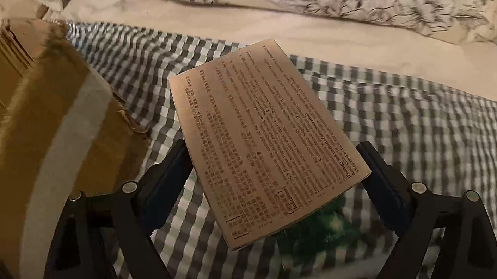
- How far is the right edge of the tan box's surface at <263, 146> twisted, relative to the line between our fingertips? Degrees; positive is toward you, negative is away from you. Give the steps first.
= Normal (right, down, forward): (-0.13, -0.36, -0.92)
Line between the fingertips: (0.99, 0.02, -0.10)
Result: 2
